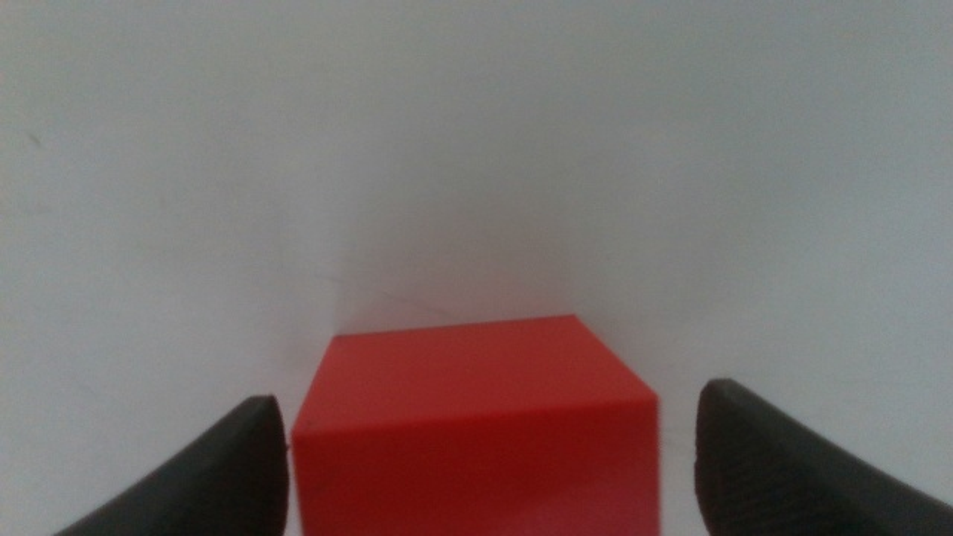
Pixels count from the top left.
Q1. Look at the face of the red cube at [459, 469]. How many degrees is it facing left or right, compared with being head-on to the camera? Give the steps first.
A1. Normal (right, down, forward): x=0.14, y=0.11, z=-0.98
Result: 7° right

